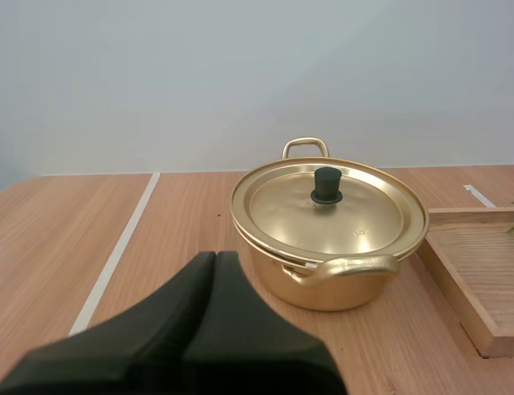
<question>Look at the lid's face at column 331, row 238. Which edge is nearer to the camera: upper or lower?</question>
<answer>The lower edge</answer>
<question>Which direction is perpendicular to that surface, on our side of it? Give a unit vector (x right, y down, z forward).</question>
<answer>(-0.01, -0.85, -0.52)</answer>
